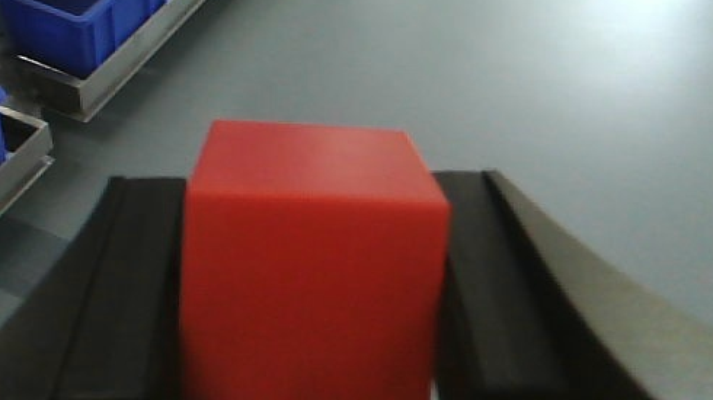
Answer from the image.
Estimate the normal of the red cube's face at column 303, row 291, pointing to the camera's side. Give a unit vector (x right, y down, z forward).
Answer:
[0.11, 0.45, -0.88]
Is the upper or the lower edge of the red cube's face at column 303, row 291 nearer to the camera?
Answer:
the upper edge
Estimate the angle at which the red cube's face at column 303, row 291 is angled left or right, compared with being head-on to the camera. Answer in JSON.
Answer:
{"direction": "right", "degrees": 3}
